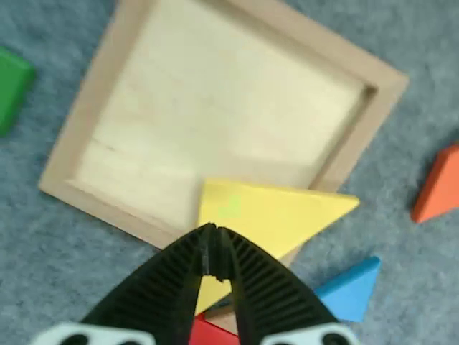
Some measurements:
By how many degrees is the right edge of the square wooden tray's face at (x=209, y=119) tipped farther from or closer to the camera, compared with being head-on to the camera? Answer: 6 degrees closer
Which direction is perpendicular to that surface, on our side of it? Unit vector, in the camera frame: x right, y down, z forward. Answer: [-0.03, 0.20, -0.98]
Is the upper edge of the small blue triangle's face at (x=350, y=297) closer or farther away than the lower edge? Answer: Closer
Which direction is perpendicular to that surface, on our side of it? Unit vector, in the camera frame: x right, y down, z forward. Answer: [-0.02, 0.20, -0.98]
